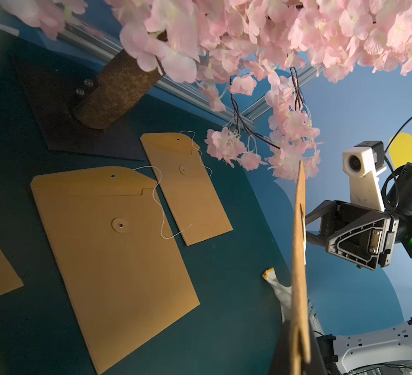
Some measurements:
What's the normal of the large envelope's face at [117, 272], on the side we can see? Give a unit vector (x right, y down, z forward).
[0.69, -0.42, -0.58]
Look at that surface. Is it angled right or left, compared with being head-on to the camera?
Right
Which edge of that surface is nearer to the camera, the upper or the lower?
Lower
